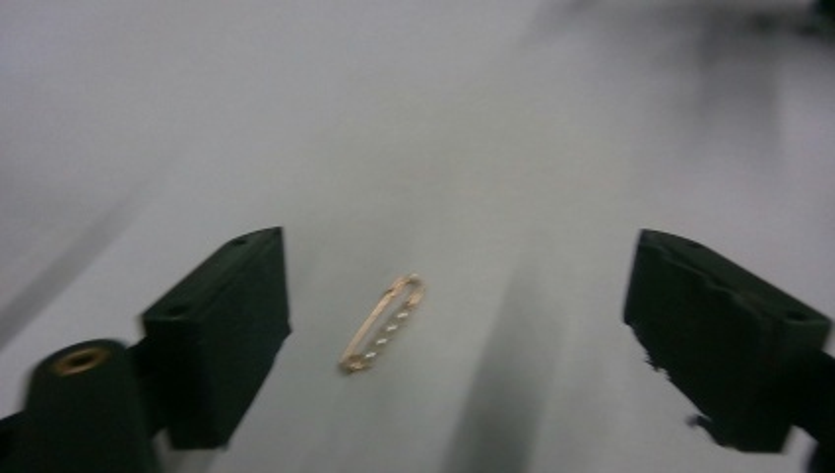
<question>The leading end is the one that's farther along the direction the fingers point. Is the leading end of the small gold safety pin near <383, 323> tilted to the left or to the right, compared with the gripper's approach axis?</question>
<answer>to the right</answer>
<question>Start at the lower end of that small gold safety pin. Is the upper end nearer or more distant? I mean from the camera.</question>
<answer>more distant</answer>
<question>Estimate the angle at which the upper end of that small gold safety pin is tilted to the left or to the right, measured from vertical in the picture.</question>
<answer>37° to the right</answer>
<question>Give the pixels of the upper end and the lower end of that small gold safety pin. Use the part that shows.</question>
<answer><419, 276> and <346, 372></answer>
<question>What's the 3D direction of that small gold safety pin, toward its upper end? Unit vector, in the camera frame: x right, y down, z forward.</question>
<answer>(0.54, -0.66, 0.52)</answer>
